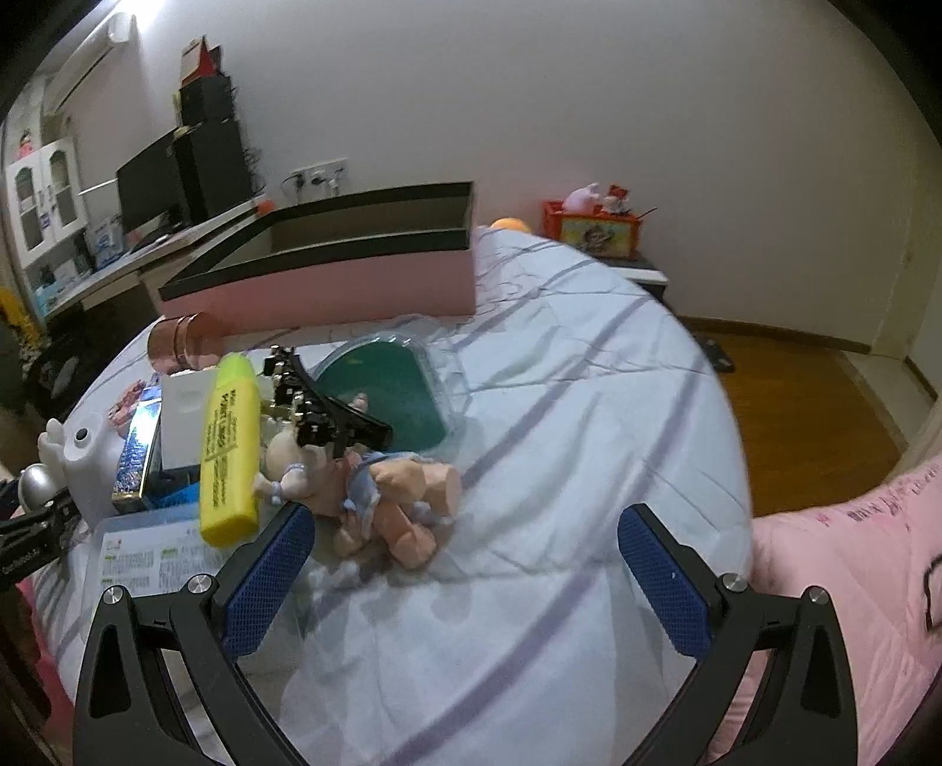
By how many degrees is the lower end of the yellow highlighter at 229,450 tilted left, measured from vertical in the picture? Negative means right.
4
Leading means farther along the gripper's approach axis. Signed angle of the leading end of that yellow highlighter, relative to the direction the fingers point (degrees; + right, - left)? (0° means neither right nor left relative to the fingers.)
-27
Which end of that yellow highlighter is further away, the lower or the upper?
the upper end
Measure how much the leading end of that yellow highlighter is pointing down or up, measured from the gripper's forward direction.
25° up
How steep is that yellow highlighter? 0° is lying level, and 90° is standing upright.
1°
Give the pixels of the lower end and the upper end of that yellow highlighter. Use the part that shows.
228,547 and 240,354
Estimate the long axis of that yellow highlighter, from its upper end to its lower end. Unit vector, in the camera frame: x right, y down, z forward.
[0.43, 0.54, -0.72]
